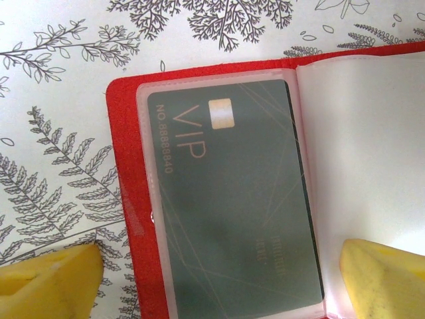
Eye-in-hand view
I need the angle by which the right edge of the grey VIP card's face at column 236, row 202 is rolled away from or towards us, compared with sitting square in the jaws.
away from us by 6°
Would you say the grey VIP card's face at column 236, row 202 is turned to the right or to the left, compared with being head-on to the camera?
to the right
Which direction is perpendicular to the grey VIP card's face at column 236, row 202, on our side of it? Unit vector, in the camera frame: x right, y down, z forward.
x=0.08, y=-0.07, z=-0.99
